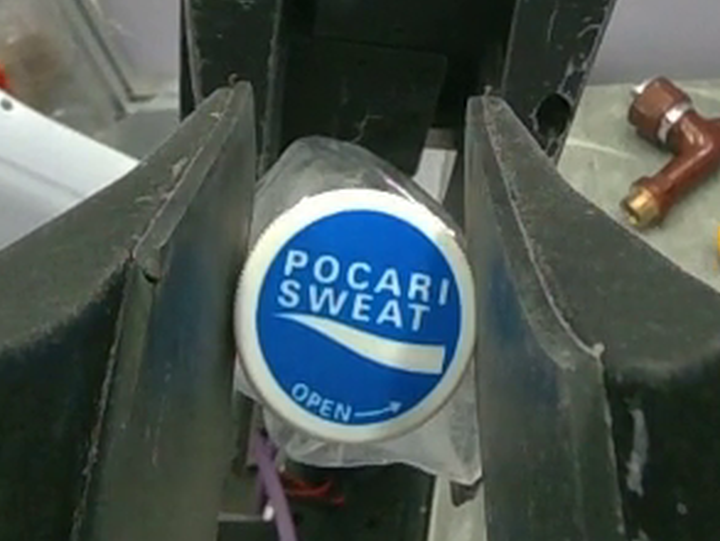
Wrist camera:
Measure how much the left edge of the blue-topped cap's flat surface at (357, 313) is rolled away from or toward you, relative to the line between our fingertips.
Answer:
2 deg toward
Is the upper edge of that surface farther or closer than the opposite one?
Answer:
Closer
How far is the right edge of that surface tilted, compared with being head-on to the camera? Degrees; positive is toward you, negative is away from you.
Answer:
1
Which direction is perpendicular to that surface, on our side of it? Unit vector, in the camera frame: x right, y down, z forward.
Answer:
[-0.02, 0.29, -0.96]
